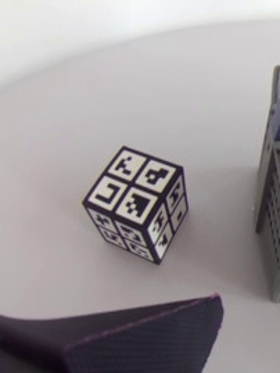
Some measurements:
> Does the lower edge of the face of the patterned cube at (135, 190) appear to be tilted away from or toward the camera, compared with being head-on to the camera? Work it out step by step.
Normal (right, down, forward): (-0.21, -0.58, -0.79)
Result: toward the camera
